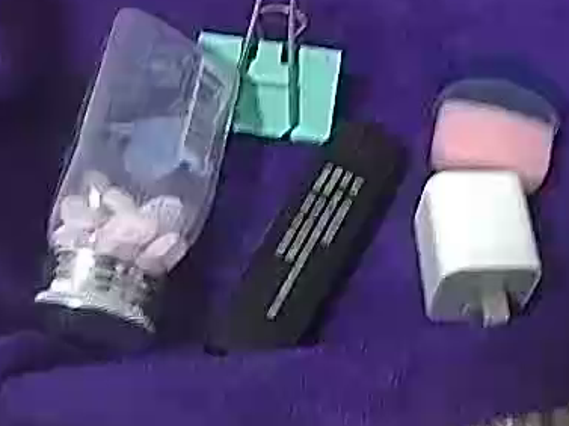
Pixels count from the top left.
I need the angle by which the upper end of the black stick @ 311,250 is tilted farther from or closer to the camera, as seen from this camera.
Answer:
farther by 29 deg
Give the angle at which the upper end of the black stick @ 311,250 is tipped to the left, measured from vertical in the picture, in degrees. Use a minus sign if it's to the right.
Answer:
-32
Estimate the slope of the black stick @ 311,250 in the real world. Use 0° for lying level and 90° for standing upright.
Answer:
1 deg
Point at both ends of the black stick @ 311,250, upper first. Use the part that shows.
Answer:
384,131 and 238,368
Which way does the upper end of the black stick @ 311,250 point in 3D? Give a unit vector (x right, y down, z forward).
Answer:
(0.48, -0.73, 0.49)
